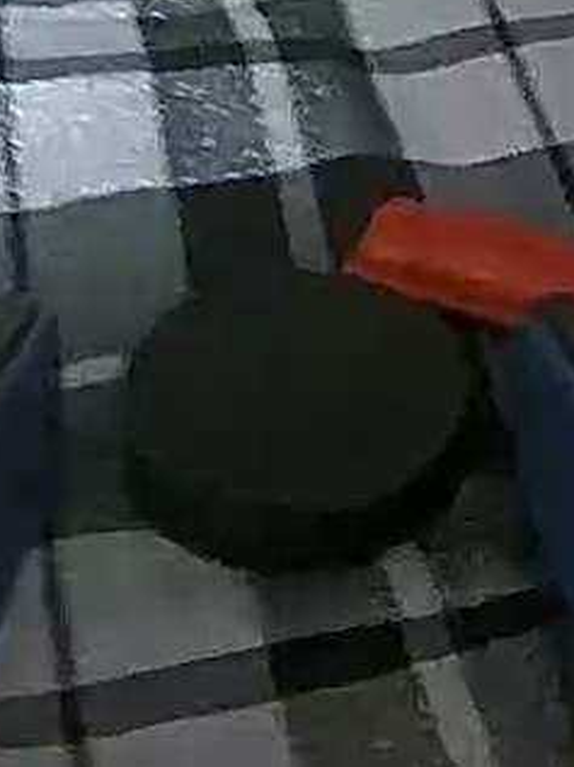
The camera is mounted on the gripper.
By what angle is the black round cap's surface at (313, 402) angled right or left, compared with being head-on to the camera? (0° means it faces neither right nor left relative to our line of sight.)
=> 1 deg right
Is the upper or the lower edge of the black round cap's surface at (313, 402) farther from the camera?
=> the upper edge
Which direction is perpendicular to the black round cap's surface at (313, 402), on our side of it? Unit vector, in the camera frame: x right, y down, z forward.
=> [0.00, -0.65, -0.76]
